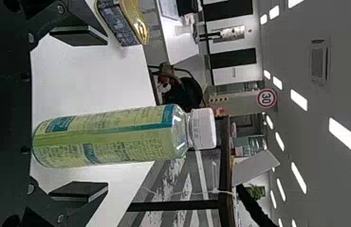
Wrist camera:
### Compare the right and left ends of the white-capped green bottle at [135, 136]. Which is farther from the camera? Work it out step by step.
Ends: right [215, 128]; left [33, 146]
Axis, left to right (right, down, forward): [0.97, -0.10, -0.20]
Result: left

